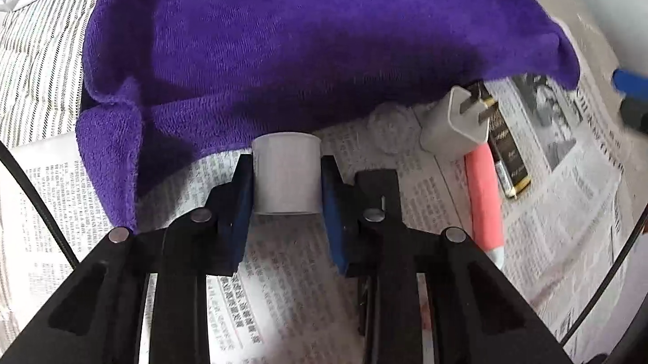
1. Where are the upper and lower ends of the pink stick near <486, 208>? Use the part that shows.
<474, 146> and <491, 270>
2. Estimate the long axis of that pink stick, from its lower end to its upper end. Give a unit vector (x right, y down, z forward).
[-0.05, -0.97, 0.23]
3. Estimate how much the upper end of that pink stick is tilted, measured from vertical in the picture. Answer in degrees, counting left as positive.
8
